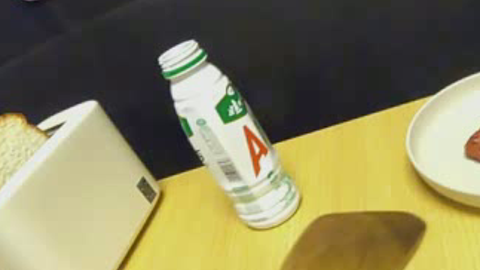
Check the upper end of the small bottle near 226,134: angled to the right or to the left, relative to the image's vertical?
Left
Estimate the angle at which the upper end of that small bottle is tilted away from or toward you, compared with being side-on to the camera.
Toward by 15 degrees
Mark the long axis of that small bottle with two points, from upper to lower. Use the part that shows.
173,47 and 281,222
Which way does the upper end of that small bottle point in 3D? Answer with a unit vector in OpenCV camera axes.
[-0.46, -0.85, -0.26]
